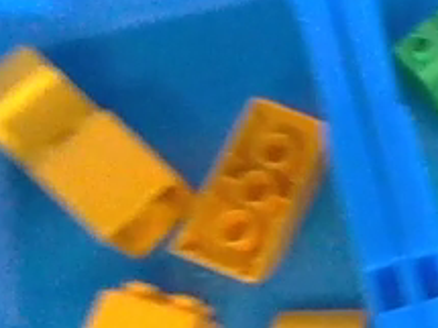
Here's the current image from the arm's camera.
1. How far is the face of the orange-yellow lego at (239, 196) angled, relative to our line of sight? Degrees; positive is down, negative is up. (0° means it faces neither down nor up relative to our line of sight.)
-10
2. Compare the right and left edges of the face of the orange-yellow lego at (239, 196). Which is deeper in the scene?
The left edge
